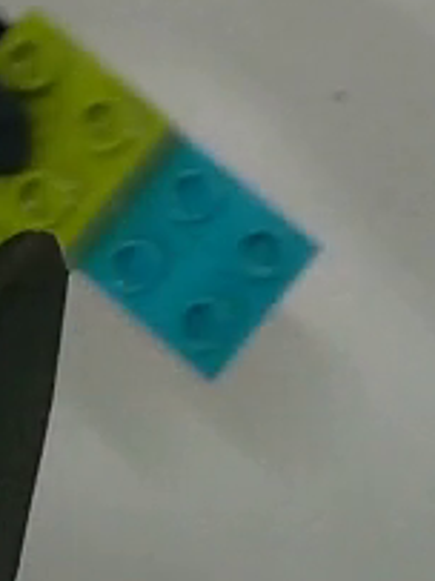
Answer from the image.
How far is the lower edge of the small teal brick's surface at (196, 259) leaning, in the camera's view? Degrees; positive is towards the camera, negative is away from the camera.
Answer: -8
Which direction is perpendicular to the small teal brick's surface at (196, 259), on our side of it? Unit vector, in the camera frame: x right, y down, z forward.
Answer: x=0.03, y=0.16, z=-0.99
